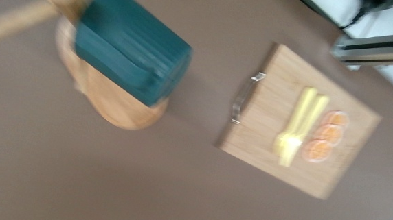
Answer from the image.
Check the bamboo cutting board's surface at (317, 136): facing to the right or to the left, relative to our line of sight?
right
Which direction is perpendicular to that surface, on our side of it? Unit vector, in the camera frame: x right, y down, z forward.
(0.30, 0.15, -0.94)
